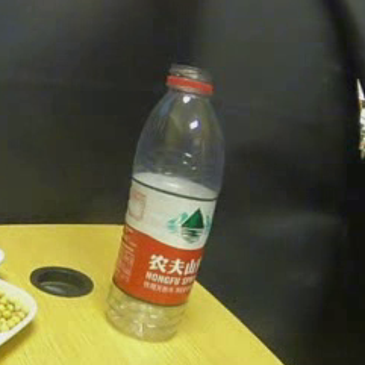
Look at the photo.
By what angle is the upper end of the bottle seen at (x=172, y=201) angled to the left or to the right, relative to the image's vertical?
right by 11°
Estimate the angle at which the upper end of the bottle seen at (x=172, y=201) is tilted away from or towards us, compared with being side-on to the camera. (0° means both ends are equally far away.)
towards by 4°
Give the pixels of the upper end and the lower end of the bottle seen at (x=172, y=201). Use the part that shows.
(x=188, y=66) and (x=137, y=337)
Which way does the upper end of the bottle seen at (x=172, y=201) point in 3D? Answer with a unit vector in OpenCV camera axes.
(0.21, -0.98, -0.01)
